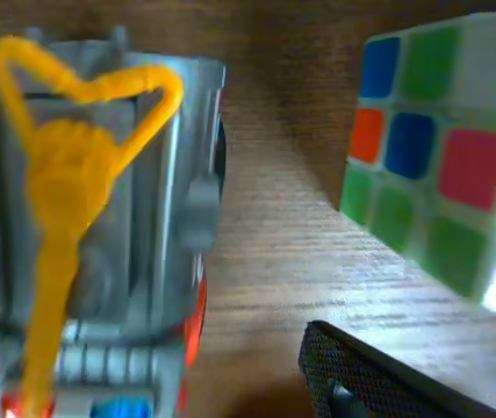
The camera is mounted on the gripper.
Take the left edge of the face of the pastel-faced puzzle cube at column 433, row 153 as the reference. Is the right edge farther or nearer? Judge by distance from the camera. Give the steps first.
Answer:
Normal (right, down, forward): x=-0.98, y=0.00, z=-0.21
Result: Nearer.
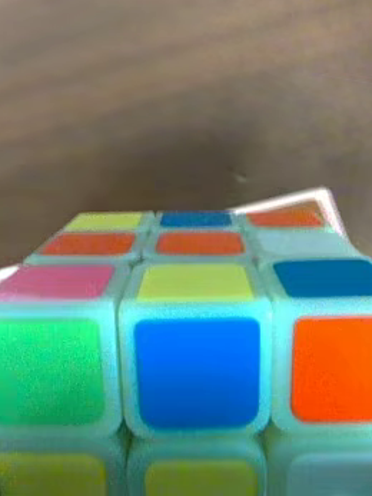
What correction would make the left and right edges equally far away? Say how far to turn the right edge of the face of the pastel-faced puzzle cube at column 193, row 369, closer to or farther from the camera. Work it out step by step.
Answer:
Normal (right, down, forward): x=-0.02, y=0.27, z=-0.96
Result: 0°.
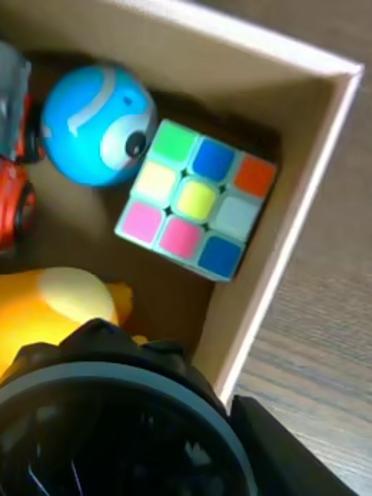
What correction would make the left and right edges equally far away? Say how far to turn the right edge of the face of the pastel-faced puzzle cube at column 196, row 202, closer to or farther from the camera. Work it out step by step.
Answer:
Normal (right, down, forward): x=0.11, y=-0.02, z=-0.99
Result: Turn it closer to the camera by 8°.
